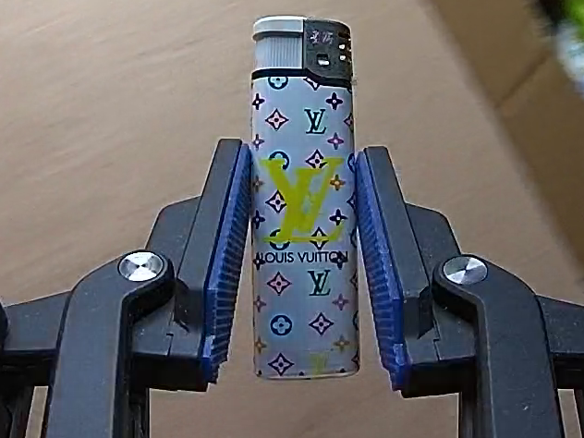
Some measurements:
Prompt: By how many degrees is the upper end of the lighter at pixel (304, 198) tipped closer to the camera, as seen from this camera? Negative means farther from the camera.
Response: -3

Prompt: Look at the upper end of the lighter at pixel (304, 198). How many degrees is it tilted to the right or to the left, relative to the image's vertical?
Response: 2 degrees to the left

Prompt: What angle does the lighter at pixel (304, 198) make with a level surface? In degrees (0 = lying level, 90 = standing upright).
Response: 12 degrees

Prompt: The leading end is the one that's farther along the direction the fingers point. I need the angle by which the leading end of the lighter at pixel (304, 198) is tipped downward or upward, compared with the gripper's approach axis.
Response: 53 degrees upward

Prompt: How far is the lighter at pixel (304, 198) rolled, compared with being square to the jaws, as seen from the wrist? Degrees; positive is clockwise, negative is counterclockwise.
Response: -2

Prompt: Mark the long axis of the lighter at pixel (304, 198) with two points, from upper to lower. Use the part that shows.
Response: (298, 16) and (310, 377)

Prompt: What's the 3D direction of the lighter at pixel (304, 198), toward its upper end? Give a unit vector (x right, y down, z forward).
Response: [-0.03, -1.00, 0.02]

